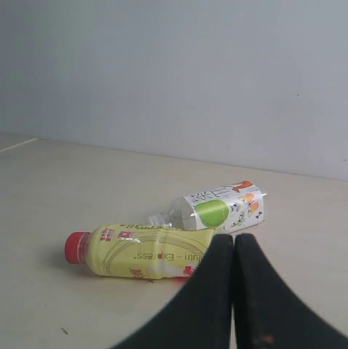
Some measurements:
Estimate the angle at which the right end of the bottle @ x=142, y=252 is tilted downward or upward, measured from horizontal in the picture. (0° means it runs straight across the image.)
Down by 2 degrees
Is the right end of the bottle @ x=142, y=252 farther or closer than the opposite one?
Closer
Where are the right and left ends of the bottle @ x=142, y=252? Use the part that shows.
x=212, y=255 and x=64, y=249
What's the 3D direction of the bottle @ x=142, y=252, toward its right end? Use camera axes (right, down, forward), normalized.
(0.95, 0.01, -0.31)
